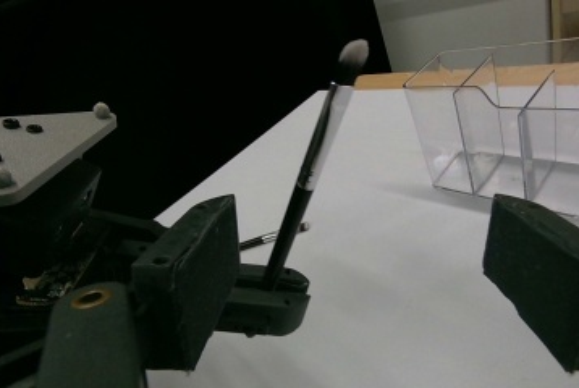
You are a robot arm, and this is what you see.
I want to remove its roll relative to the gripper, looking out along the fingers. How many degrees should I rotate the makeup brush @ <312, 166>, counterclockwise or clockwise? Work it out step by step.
Ends: lower <266, 289>; upper <360, 38>
Axis, upper to lower (right, down, forward): x=-0.27, y=0.76, z=0.59
Fingers: x=0.11, y=-0.30, z=0.95
Result: Turn it 20 deg counterclockwise

